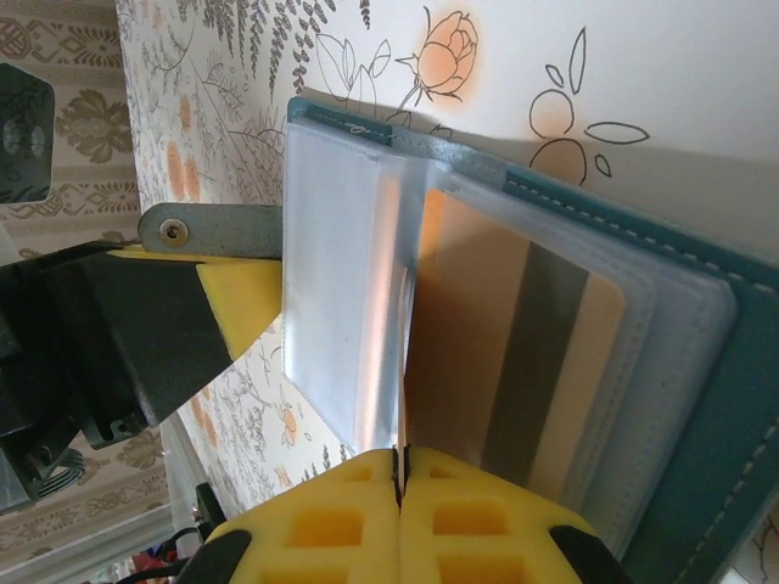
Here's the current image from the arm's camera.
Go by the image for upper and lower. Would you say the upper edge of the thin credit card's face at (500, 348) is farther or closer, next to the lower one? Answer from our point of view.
Closer.
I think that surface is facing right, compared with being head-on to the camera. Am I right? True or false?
False.
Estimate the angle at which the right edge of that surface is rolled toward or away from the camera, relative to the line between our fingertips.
Toward by 54°.
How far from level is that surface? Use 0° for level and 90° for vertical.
4°.
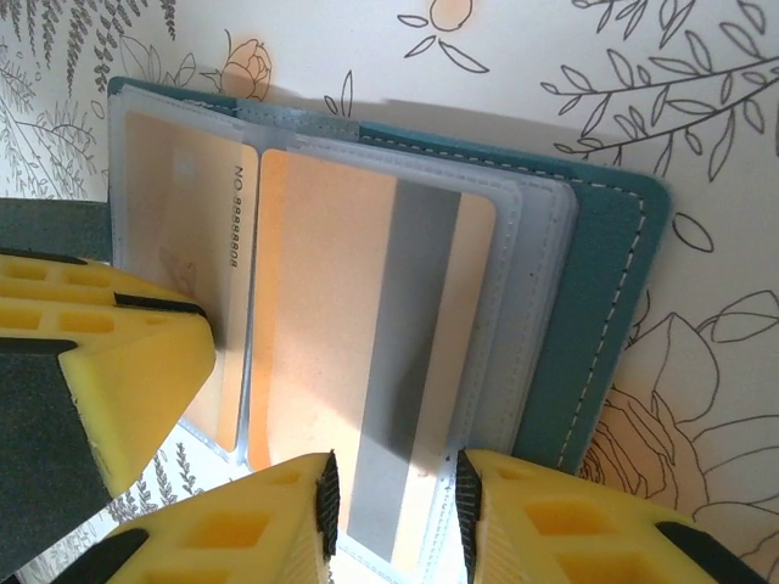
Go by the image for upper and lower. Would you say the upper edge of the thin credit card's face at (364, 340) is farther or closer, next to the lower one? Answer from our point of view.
Closer.
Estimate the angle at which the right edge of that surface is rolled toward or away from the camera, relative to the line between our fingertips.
Toward by 34°.
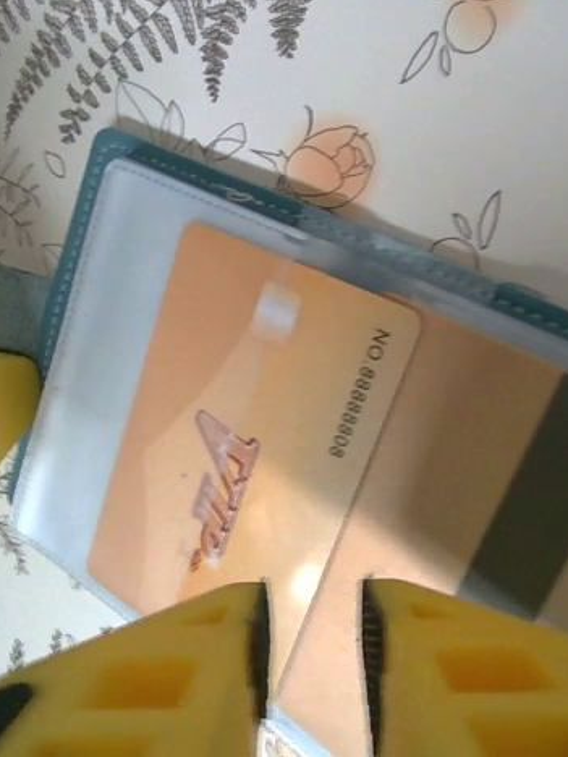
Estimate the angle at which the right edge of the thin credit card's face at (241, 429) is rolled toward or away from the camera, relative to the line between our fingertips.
Toward by 26°.
